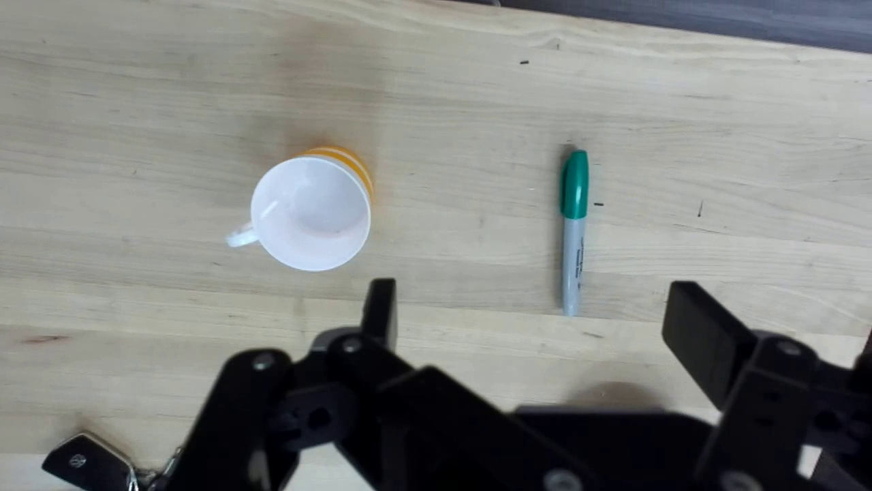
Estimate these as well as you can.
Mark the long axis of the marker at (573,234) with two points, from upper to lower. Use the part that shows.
(575,151) and (571,316)
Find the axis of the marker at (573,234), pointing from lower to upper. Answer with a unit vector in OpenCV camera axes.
(-0.08, -0.92, -0.38)
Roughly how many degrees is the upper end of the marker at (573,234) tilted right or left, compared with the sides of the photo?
Right by 2 deg
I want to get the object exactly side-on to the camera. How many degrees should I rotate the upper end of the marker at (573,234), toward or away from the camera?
Turn it away from the camera by 22 deg
